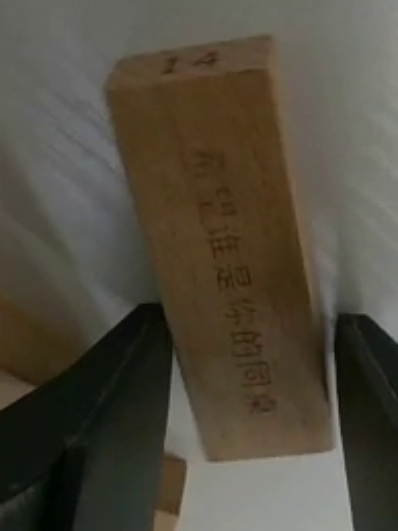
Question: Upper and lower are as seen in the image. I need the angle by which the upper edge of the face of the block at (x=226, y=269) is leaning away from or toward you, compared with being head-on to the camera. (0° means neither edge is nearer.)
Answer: Toward by 35°.

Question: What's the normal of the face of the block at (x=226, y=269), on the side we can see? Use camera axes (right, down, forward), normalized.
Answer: x=-0.10, y=0.56, z=-0.82

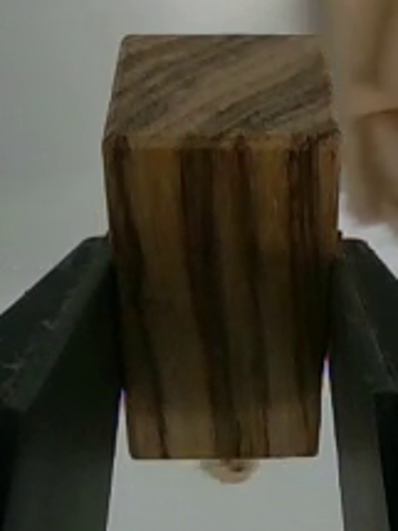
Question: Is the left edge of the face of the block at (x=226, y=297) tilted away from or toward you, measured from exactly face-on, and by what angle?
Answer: 0°.

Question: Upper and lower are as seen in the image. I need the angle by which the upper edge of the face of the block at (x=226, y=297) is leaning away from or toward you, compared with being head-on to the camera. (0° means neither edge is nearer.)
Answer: Toward by 35°.

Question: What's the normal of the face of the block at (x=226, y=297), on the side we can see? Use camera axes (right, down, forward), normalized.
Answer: x=-0.02, y=0.54, z=-0.84

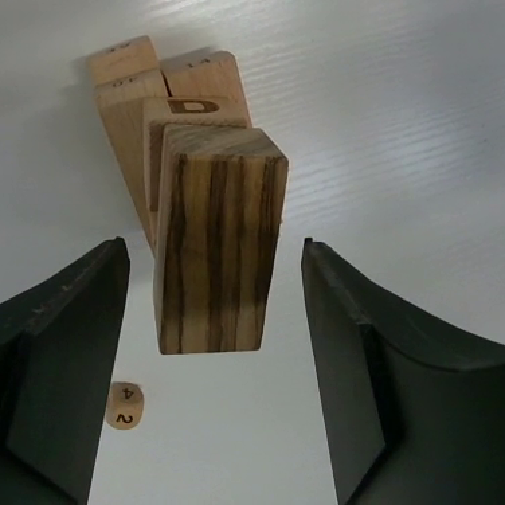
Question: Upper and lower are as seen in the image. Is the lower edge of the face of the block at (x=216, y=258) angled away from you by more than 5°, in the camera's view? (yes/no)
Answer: Yes.

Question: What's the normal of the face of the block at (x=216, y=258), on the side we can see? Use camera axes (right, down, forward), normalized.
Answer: x=0.20, y=0.46, z=-0.87

